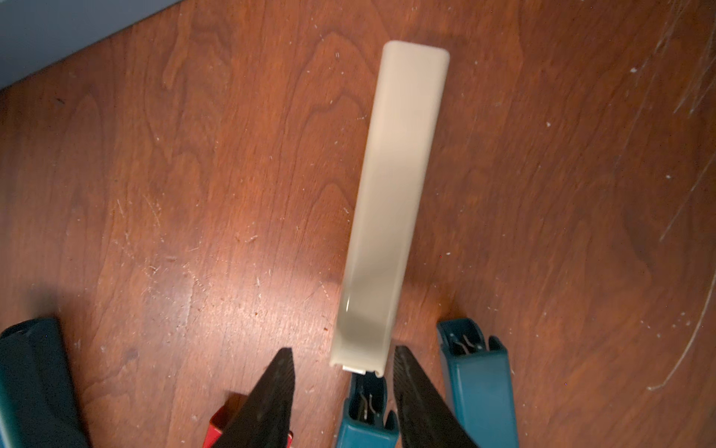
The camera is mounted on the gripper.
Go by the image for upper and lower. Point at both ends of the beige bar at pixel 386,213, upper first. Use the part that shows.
418,43 and 355,372
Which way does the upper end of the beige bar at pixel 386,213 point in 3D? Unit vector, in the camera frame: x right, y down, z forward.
(0.19, -0.97, -0.14)
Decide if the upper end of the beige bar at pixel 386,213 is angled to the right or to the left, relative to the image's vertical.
Right
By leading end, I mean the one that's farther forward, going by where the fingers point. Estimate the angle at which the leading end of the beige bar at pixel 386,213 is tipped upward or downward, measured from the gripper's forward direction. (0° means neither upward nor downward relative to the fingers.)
Up by 71°
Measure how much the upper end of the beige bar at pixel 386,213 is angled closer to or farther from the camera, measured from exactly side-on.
Closer by 6°
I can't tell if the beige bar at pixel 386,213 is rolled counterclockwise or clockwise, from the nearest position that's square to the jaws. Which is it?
CW
